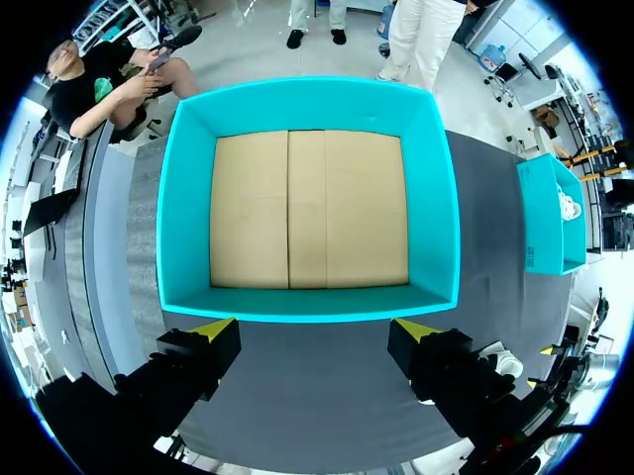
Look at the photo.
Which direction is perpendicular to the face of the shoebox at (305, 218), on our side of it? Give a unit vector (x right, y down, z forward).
(0.02, -0.03, -1.00)

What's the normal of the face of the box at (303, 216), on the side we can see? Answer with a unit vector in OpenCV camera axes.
(0.02, -0.03, -1.00)

